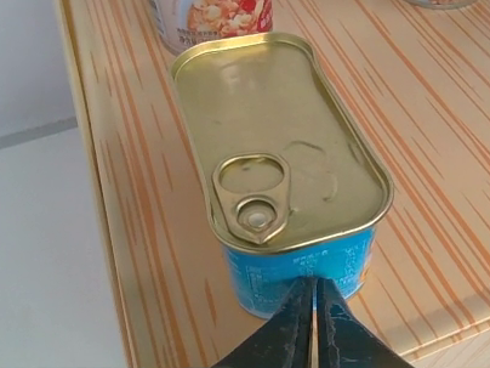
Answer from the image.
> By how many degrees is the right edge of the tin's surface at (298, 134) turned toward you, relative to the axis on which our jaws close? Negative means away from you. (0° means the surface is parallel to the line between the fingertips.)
-3
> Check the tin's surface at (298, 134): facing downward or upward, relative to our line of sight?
up
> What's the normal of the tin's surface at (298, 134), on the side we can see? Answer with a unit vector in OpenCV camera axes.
(-0.09, -0.62, -0.78)
